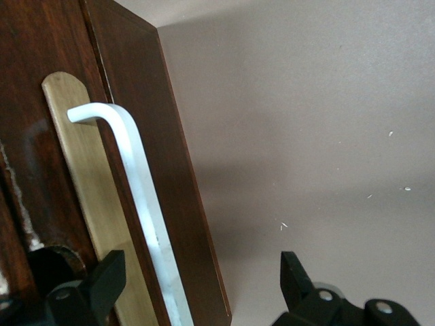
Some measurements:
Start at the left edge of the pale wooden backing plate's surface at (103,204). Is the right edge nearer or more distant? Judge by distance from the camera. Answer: more distant
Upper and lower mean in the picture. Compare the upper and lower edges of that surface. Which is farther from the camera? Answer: the upper edge
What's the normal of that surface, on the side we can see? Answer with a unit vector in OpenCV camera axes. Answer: x=0.93, y=-0.21, z=-0.30
